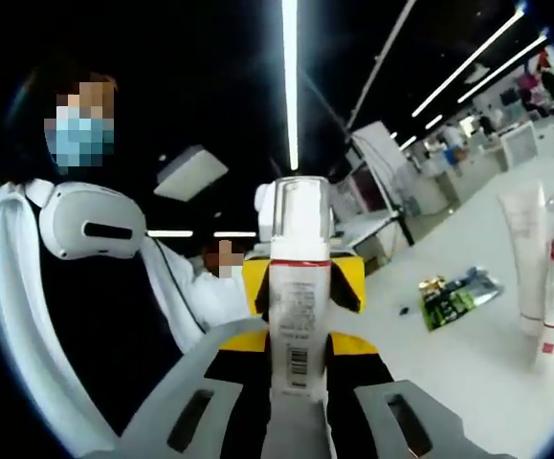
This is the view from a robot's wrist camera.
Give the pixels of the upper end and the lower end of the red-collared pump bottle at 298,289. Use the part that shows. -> 300,176 and 296,400
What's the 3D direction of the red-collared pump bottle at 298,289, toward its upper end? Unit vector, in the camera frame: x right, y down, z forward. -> (0.03, -0.99, 0.13)
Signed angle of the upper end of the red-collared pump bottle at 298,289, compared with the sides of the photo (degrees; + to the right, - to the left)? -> 1
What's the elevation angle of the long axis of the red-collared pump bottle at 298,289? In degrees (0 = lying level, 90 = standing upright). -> 58°
